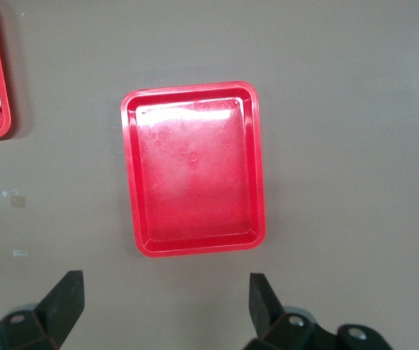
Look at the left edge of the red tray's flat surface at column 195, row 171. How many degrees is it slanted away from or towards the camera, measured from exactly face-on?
1° towards the camera.
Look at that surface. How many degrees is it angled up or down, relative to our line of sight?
6° down.
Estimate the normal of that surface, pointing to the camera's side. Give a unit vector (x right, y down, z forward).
(0.07, 0.11, -0.99)
